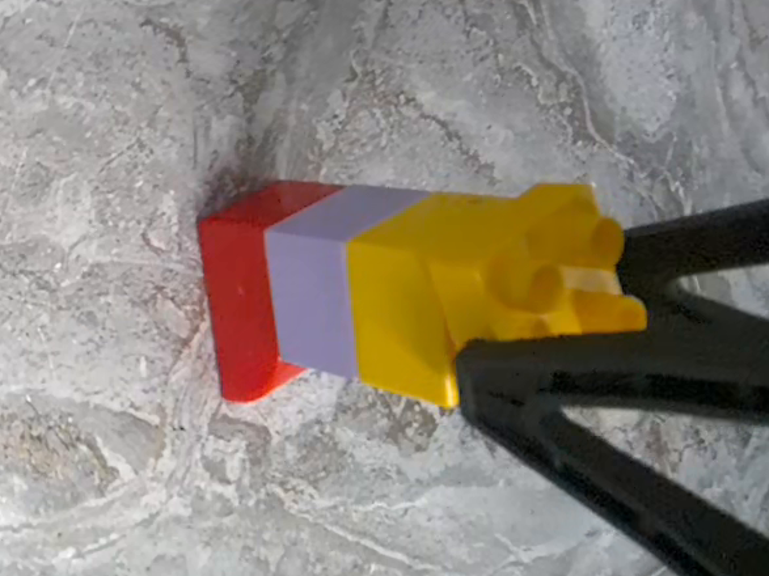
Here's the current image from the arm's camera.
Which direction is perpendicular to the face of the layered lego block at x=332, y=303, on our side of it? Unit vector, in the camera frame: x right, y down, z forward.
x=-0.43, y=0.35, z=-0.83

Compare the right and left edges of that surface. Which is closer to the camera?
the right edge

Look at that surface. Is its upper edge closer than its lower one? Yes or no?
yes

